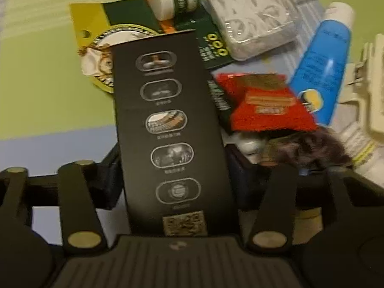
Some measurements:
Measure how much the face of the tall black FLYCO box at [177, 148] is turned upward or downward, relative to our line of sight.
12 deg upward
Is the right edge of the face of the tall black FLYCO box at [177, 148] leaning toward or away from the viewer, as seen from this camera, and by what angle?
2 deg toward the viewer
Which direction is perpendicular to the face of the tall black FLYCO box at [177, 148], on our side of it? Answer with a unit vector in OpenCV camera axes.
[0.00, -0.23, -0.97]
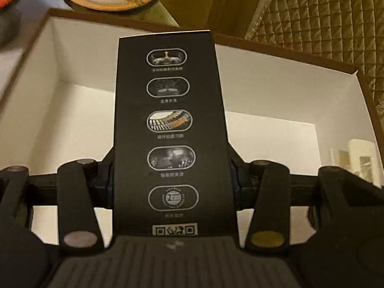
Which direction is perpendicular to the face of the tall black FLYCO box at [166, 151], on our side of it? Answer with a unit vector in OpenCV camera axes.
[-0.03, -0.39, -0.92]
